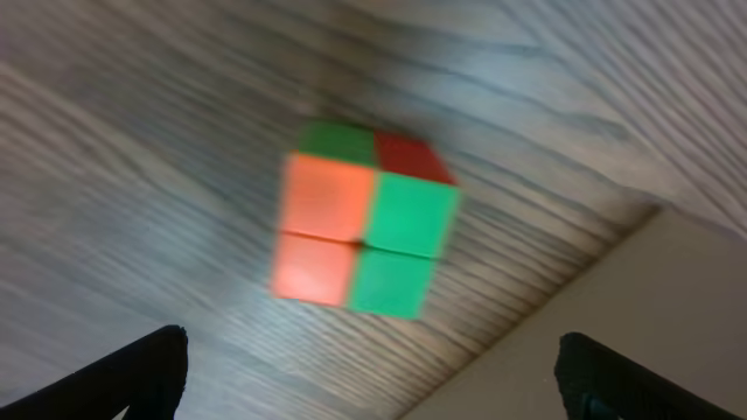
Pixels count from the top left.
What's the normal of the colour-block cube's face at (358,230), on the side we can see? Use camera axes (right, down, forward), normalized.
(0.03, 0.38, -0.93)
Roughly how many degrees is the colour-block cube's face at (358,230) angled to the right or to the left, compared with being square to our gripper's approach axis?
2° to the right.
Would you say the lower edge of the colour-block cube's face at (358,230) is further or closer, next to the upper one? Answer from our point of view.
Further.
